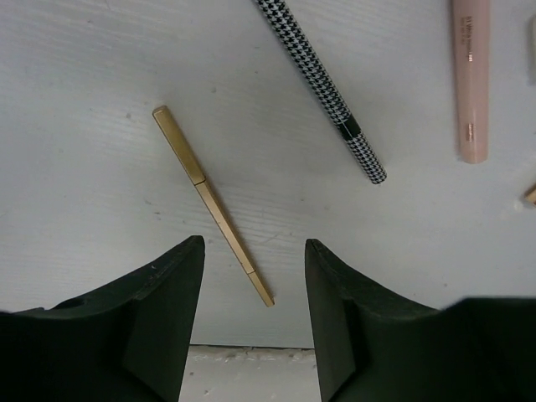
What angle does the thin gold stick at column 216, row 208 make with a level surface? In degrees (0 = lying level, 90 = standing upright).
1 deg
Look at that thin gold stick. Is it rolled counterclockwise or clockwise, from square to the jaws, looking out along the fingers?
counterclockwise
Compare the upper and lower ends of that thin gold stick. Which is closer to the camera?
the upper end
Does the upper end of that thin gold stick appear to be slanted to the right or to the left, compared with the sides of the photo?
to the left
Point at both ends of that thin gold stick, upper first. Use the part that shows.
column 158, row 107 and column 272, row 305
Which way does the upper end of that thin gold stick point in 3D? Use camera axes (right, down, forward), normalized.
x=-0.32, y=-0.73, z=-0.60
